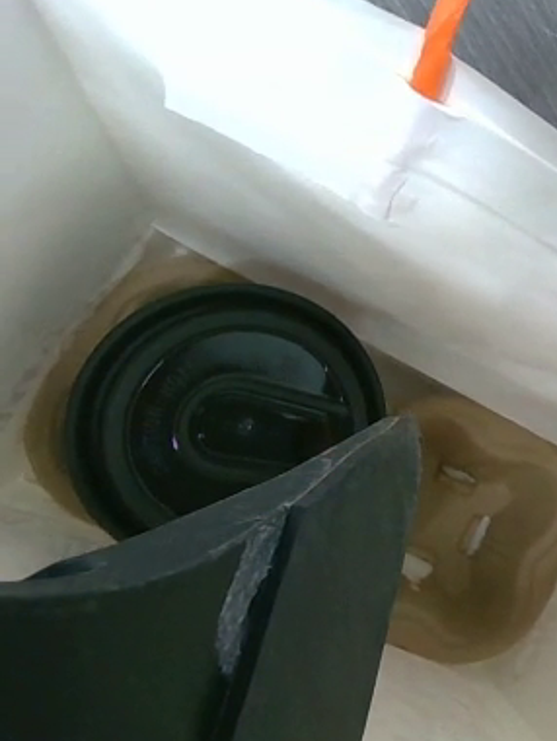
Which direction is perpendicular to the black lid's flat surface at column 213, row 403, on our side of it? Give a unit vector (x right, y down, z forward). x=-0.04, y=0.10, z=-0.99
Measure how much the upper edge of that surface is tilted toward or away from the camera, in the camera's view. toward by 8 degrees
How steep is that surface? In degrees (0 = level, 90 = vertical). 4 degrees
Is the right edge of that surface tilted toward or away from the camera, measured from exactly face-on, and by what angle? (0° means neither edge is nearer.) toward by 6 degrees
